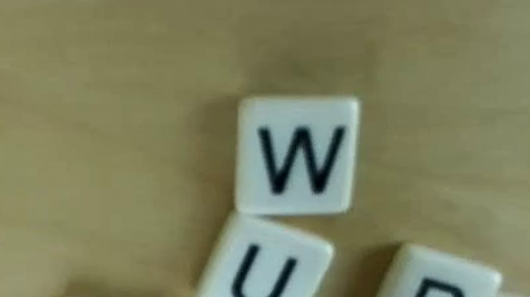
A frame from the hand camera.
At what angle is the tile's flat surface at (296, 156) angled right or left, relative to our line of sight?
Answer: Right by 14 deg.
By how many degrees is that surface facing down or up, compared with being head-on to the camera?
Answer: Down by 19 deg.
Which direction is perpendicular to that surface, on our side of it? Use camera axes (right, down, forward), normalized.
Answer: (0.19, 0.31, -0.93)
